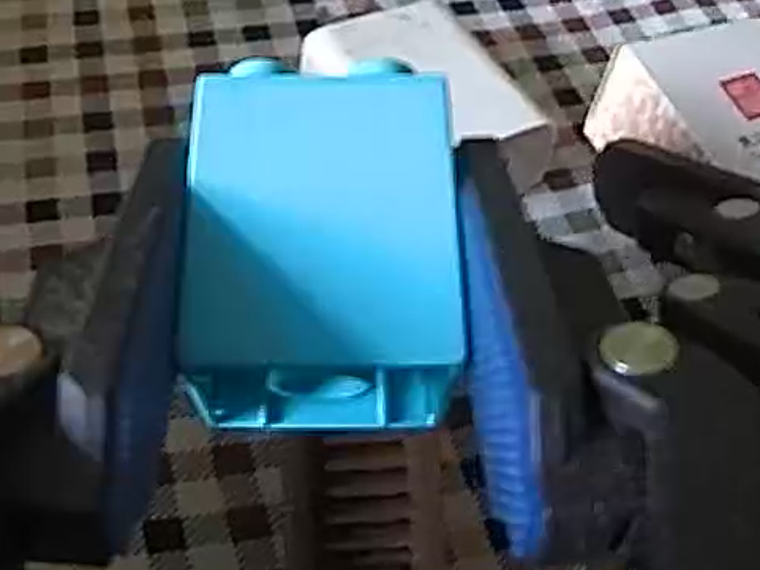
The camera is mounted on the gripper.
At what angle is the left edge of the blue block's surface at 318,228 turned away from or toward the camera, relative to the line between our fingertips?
Away from the camera by 1 degree
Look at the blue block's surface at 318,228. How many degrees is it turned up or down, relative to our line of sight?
Up by 17 degrees
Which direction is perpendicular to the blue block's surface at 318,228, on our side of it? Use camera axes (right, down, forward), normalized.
x=0.05, y=-0.23, z=-0.97
